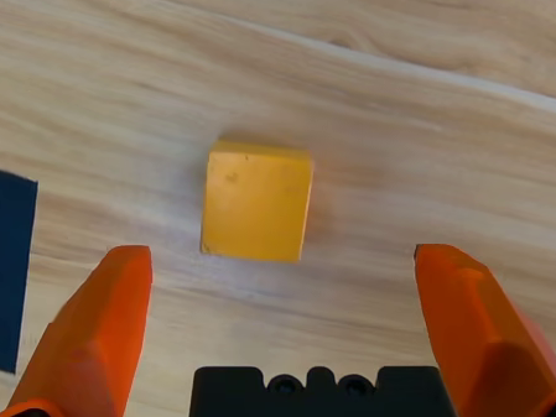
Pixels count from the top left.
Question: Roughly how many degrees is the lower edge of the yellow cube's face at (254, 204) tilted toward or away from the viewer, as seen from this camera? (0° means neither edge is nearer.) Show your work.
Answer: Normal (right, down, forward): x=0.02, y=0.24, z=-0.97
Result: away from the viewer by 13 degrees

